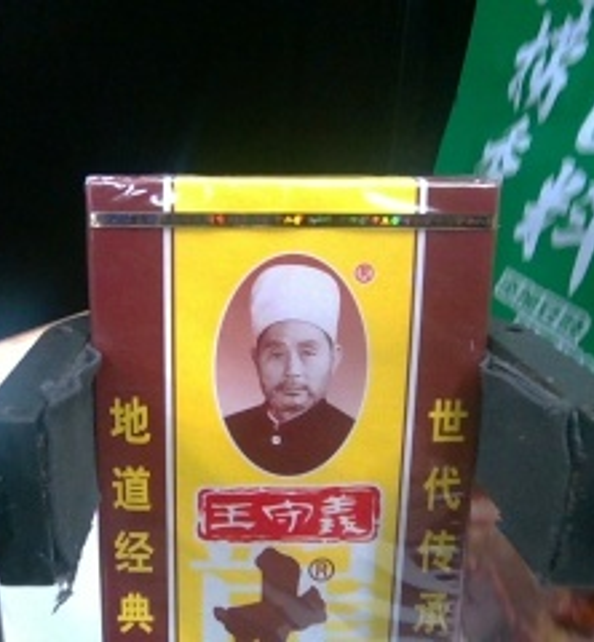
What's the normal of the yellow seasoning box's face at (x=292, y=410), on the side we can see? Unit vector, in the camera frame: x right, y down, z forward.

x=0.09, y=0.19, z=-0.98

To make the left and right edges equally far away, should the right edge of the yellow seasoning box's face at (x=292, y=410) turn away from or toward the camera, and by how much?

turn it 5° toward the camera

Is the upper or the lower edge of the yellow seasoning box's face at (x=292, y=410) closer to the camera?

the upper edge

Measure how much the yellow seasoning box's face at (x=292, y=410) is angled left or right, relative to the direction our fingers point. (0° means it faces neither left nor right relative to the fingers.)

1° left

